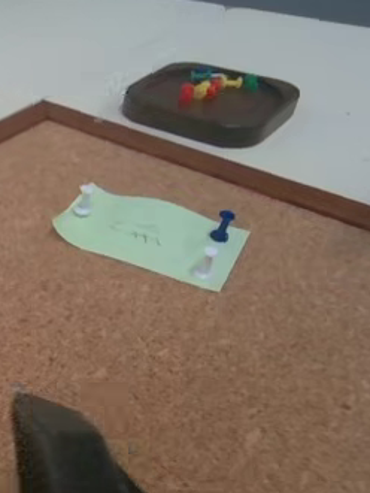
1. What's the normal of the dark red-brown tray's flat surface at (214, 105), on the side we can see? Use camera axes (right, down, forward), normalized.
(0.24, -0.80, -0.55)
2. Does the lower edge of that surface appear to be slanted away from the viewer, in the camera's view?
no
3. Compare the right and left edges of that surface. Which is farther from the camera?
right
